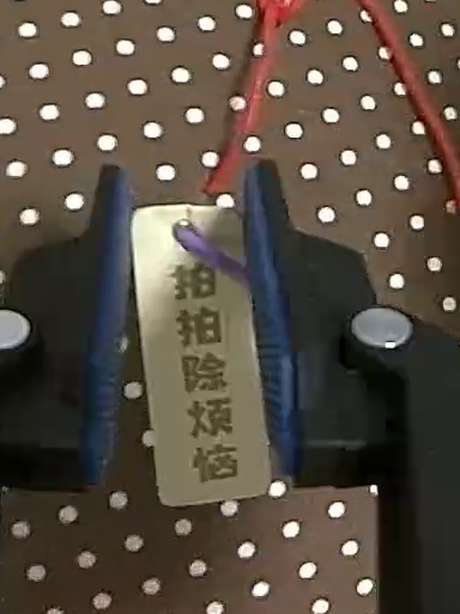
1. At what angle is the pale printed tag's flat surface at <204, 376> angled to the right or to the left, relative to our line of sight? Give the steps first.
Normal (right, down, forward): (0.15, -0.03, -0.99)
Result: right by 7°
